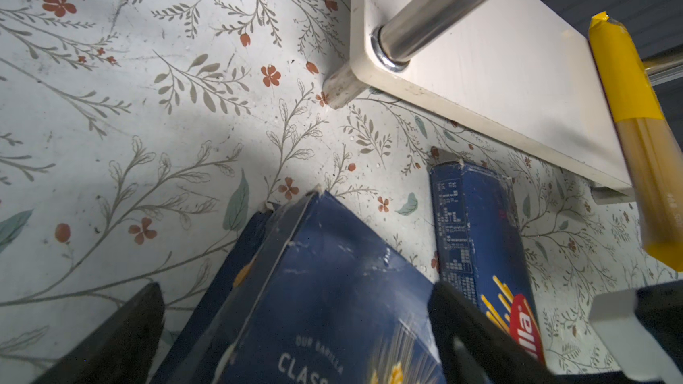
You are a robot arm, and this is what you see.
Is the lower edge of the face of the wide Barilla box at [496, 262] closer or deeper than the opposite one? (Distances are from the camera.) Closer
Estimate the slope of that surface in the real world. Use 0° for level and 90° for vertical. 1°
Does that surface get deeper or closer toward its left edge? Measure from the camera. Closer
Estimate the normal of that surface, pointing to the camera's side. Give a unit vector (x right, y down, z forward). x=0.57, y=-0.17, z=-0.80
